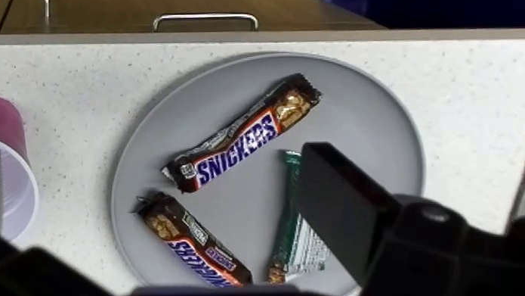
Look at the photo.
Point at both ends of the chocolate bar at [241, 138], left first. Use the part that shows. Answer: [173, 187] and [314, 86]
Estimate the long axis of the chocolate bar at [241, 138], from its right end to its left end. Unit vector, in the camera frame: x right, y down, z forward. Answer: [-0.79, 0.61, -0.05]
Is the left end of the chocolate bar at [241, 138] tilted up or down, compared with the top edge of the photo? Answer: Down.
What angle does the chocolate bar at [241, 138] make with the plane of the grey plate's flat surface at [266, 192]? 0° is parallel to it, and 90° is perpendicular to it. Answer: 3°.
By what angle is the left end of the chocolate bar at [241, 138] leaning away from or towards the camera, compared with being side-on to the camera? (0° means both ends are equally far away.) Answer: Towards by 2°.
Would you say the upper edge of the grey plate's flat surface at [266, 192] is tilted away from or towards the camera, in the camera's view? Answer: Towards.
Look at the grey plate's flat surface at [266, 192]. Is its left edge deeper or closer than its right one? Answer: Closer.
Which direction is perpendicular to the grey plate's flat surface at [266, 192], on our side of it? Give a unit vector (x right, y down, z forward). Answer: [0.32, 0.44, -0.84]
